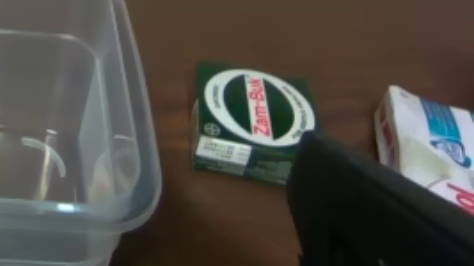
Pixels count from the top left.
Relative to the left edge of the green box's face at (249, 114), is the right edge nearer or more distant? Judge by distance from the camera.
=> more distant
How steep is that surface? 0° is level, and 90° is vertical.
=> 4 deg
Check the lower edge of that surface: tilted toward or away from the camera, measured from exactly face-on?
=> toward
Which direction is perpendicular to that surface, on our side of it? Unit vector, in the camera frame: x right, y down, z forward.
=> [0.26, -0.63, -0.73]
